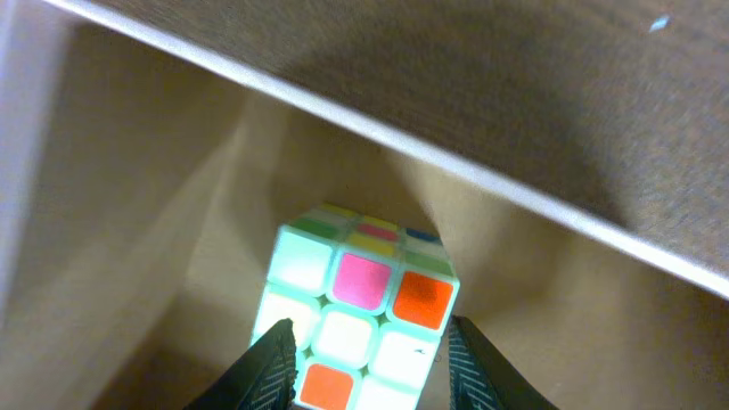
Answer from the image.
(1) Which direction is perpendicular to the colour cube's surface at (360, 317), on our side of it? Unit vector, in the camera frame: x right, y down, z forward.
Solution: (-0.04, 0.11, -0.99)
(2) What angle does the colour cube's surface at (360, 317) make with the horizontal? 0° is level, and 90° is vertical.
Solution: 3 degrees
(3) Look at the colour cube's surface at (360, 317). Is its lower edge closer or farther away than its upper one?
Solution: farther away
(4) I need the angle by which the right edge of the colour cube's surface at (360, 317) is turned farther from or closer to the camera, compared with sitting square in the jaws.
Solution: closer by 3 degrees
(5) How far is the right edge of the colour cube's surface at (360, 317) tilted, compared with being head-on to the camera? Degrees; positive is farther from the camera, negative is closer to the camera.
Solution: -3
